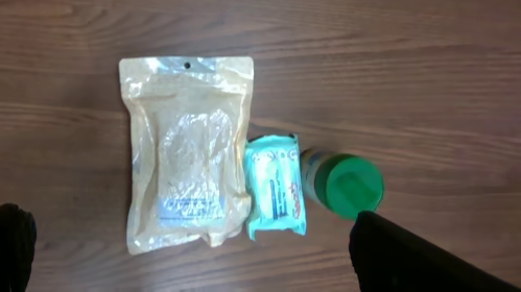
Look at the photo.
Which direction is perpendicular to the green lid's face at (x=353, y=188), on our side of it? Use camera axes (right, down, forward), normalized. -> [0.29, 0.10, -0.95]
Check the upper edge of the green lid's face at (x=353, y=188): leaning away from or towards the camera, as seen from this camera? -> towards
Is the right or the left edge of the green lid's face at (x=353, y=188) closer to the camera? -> left
